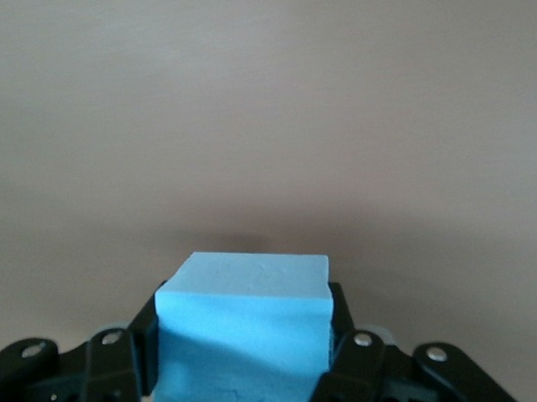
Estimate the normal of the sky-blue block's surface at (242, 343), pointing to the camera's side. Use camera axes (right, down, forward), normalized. x=-0.10, y=0.07, z=-0.99
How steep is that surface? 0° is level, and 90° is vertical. 7 degrees.
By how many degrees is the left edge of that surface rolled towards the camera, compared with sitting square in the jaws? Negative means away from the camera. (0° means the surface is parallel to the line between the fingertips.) -5
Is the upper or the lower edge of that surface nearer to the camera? Upper.
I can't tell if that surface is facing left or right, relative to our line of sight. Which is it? Left.
